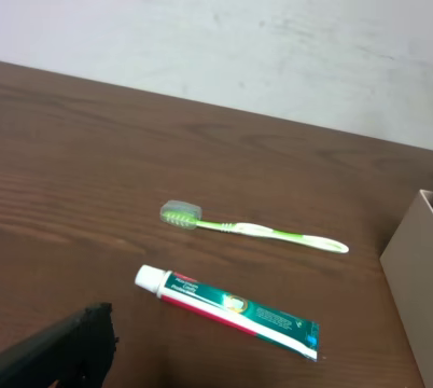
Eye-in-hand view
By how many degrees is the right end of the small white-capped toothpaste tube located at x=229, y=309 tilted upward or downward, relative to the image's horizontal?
21° downward
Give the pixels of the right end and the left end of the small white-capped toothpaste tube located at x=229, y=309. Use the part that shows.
x=320, y=344 and x=137, y=273
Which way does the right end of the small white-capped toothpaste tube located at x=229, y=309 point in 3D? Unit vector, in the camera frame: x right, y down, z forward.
(0.92, 0.36, -0.16)
